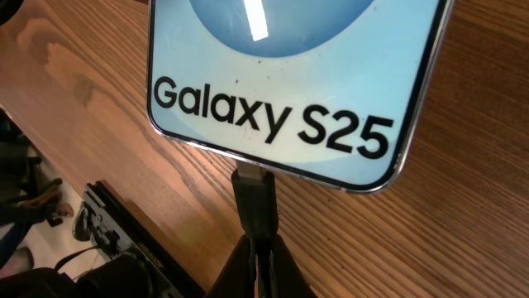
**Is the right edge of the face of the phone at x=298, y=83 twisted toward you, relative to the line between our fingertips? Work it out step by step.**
Normal (right, down, forward): [-0.40, 0.16, -0.90]
Line between the fingertips: [1.00, 0.01, 0.00]
Result: Yes.

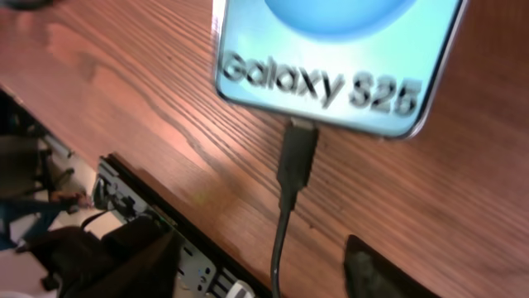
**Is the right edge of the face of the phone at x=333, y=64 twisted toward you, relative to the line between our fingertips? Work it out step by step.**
Normal (right, down, forward): [-0.31, 0.24, -0.92]
Line between the fingertips: [1.00, 0.01, 0.00]
Result: Yes.

